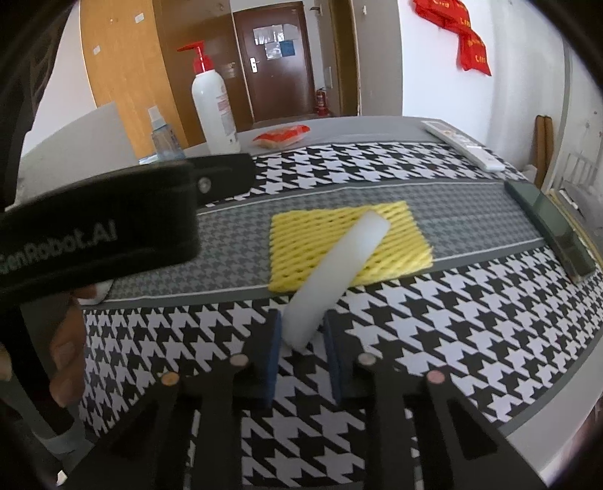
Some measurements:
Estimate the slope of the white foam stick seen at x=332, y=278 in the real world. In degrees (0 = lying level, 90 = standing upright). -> 9°
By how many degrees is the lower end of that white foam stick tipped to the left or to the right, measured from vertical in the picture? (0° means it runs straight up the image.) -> 37° left
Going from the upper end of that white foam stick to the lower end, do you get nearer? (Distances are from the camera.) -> yep
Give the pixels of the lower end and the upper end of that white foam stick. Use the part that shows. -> x=283, y=340 and x=379, y=214
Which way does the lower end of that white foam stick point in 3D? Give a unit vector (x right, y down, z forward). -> x=-0.61, y=0.70, z=-0.38
